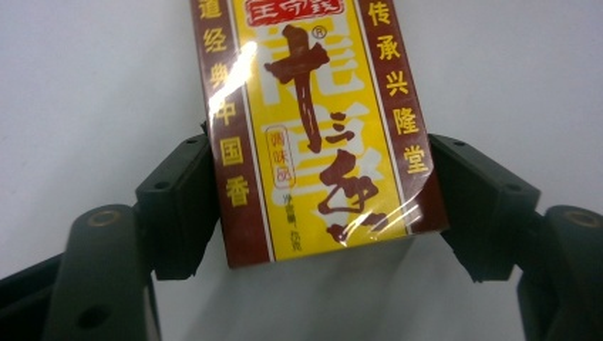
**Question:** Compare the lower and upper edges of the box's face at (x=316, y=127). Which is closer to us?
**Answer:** the lower edge

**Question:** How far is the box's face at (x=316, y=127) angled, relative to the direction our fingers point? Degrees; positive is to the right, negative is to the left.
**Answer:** 1

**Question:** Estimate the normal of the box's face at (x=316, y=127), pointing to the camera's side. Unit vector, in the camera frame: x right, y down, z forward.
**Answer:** x=0.01, y=-0.15, z=-0.99

